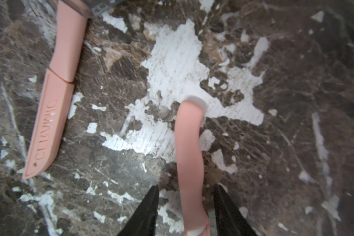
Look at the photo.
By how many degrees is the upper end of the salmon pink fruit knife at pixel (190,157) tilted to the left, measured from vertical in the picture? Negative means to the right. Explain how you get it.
Ends: upper (189,96); lower (192,235)
Result: 1
